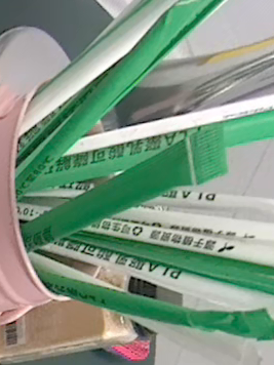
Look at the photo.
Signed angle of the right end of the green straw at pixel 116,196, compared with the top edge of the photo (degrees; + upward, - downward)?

25

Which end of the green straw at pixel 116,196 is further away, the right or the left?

Left

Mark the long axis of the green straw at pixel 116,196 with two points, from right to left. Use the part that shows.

225,145 and 23,239

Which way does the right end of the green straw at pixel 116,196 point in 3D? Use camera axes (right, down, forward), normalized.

x=0.91, y=-0.31, z=-0.26

